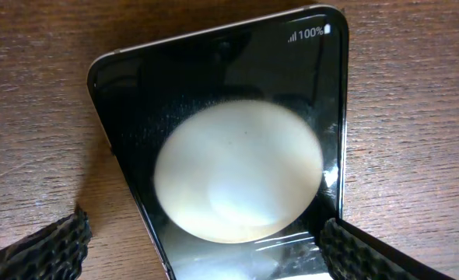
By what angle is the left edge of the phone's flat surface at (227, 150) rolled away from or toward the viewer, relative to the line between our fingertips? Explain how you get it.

Normal (right, down, forward): x=0.12, y=0.40, z=-0.91
Line between the fingertips: x=1.00, y=0.01, z=0.08
Result: toward the viewer by 3°

